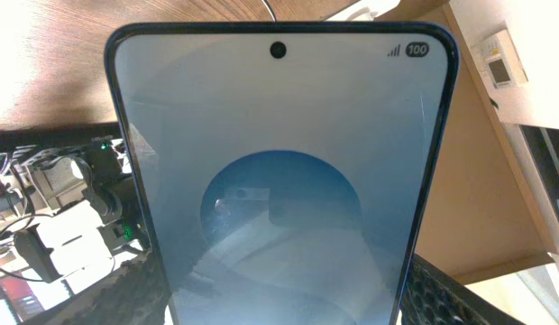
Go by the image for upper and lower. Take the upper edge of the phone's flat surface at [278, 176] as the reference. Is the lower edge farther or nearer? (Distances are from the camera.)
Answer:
Farther.
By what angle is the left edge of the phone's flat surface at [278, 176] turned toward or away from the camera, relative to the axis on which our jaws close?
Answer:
0 degrees.
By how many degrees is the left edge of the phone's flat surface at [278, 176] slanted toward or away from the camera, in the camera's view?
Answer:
3 degrees away.
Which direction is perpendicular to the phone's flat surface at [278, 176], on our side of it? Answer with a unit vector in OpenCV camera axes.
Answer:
(-0.04, 0.41, -0.91)
